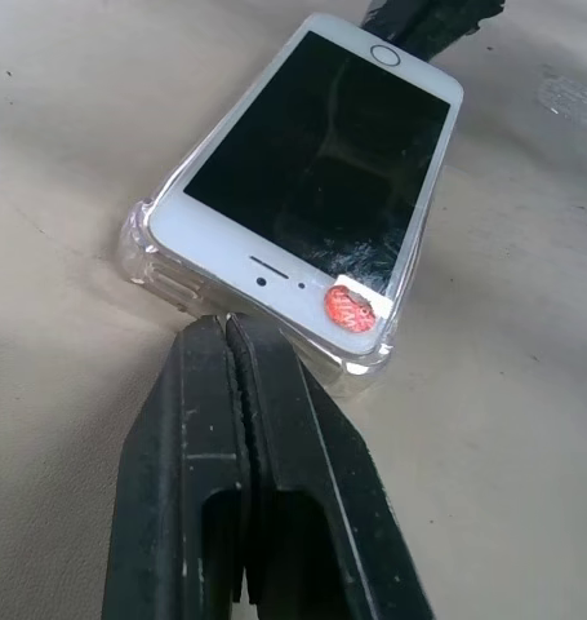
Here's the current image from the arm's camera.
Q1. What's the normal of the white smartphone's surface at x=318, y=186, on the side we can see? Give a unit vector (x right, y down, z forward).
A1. x=0.39, y=-0.49, z=-0.78

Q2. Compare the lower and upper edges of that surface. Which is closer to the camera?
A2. lower

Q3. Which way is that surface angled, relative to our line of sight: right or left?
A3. right

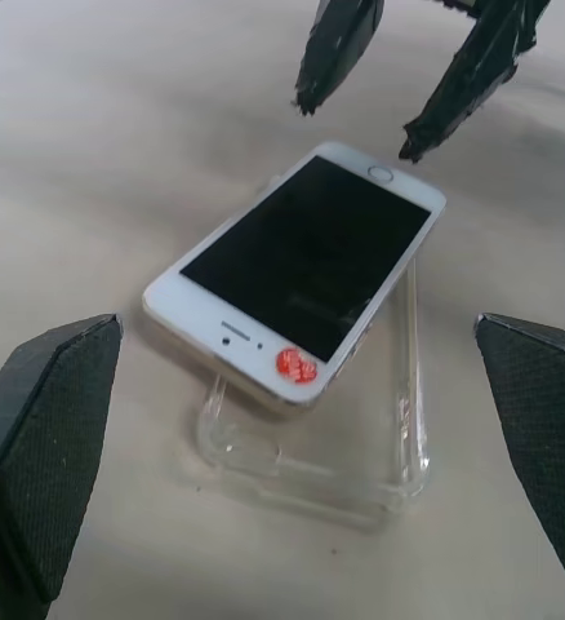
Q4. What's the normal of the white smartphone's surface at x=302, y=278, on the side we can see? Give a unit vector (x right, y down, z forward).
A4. x=0.17, y=-0.63, z=-0.76

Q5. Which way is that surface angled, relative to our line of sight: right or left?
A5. right

